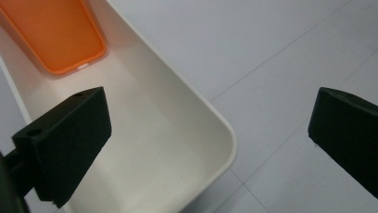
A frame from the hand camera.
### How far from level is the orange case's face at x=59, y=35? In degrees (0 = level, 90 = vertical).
62°

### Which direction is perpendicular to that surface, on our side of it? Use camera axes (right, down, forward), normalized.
x=0.53, y=0.41, z=-0.74

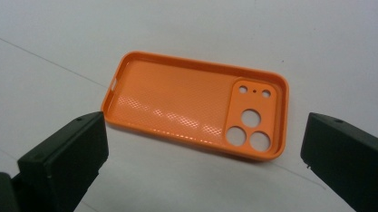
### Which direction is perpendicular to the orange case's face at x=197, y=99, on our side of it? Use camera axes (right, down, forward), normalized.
x=-0.06, y=-0.36, z=-0.93

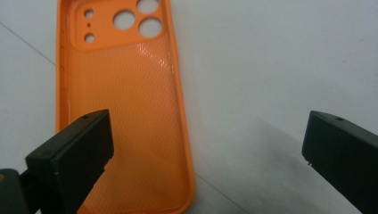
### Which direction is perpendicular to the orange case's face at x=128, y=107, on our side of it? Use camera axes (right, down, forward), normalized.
x=-0.06, y=-0.23, z=-0.97

